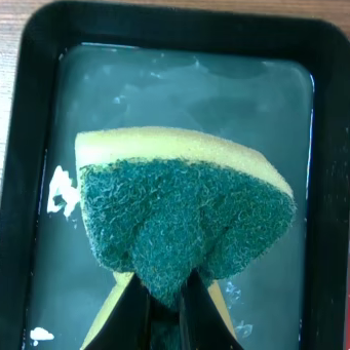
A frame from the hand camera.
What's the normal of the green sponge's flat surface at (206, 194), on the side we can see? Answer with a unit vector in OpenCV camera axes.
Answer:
[0.15, 0.50, -0.85]
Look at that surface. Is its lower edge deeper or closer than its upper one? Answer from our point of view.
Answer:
Deeper.
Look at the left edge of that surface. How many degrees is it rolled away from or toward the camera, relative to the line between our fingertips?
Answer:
8 degrees toward the camera.
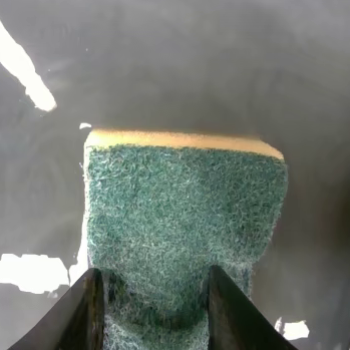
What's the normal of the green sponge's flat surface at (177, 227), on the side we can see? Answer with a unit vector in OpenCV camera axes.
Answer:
[0.09, 0.25, -0.97]
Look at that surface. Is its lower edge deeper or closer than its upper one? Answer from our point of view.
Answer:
Deeper.
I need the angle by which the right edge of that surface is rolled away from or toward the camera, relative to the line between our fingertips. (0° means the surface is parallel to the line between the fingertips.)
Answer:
2 degrees away from the camera.
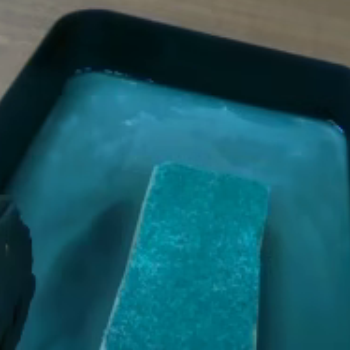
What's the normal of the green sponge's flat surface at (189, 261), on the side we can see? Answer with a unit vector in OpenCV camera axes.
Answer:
[0.13, -0.66, -0.74]
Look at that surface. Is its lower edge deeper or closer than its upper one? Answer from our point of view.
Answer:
Closer.
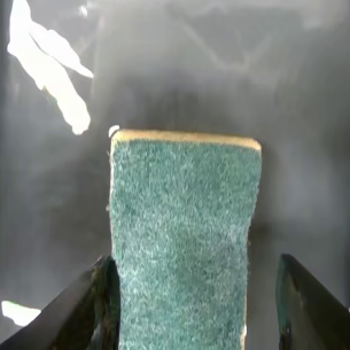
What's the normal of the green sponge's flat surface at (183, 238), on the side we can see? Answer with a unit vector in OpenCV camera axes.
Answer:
[-0.02, 0.20, -0.98]
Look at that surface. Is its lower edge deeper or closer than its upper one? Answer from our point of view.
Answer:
Deeper.
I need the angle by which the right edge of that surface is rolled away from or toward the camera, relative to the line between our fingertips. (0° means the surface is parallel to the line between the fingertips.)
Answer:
2 degrees away from the camera.
